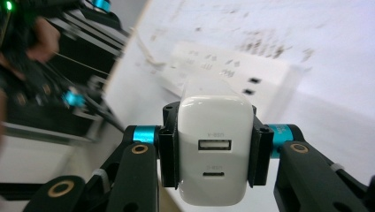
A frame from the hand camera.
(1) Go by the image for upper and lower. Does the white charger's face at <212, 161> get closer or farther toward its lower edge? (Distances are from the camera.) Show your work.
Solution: Normal (right, down, forward): (-0.03, 0.25, -0.97)
Result: farther
